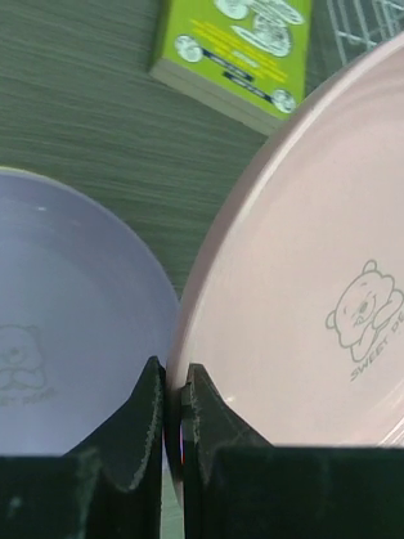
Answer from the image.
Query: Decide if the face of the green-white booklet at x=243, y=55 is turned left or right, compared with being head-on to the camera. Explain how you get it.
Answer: Normal (right, down, forward): [0.51, -0.26, -0.82]
Result: right
